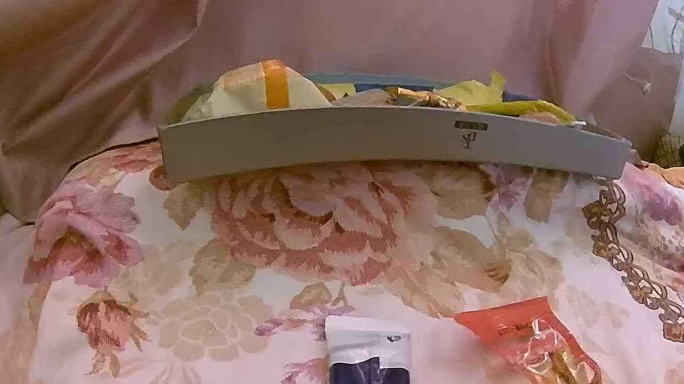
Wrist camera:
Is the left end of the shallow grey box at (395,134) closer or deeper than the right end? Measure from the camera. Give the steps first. Ends: left (160,159); right (629,163)
Axis, right to left (right, down, forward): (-0.97, 0.07, -0.21)
Result: closer
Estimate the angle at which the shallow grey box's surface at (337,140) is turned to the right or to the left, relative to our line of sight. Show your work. Normal (right, down, forward): (0.22, 0.44, -0.87)
Result: 12 degrees to the right
